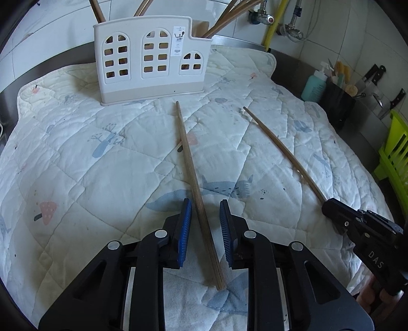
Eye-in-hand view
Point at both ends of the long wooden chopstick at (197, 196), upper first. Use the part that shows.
(176, 101) and (222, 289)
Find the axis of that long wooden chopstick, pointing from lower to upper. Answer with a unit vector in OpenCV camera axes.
(-0.23, -0.77, 0.60)
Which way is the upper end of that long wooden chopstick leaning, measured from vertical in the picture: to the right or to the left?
left
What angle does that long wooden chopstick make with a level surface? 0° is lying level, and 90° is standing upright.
0°
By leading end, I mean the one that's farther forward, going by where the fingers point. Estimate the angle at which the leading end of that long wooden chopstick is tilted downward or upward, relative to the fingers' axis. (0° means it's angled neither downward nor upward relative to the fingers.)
36° up
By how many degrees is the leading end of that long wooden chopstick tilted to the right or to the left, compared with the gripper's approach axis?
16° left
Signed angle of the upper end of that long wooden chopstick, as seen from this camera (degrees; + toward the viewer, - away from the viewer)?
-41
